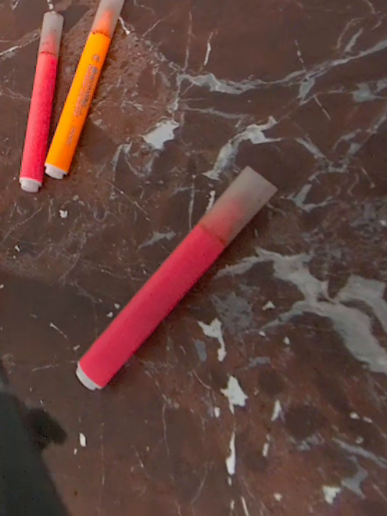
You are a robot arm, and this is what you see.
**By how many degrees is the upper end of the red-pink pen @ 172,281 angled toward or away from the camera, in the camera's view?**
Toward by 11°.

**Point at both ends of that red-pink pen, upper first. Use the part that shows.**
262,176 and 83,384

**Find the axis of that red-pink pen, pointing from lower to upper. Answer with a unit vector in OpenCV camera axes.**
[0.65, -0.74, -0.14]

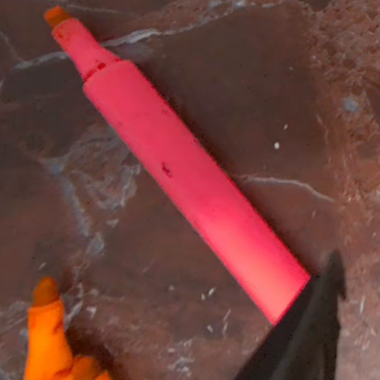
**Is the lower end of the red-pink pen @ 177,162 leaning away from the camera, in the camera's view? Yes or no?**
No.

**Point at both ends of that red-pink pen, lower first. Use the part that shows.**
293,303 and 51,9

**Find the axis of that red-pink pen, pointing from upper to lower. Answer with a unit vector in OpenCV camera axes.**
[0.64, 0.77, -0.10]

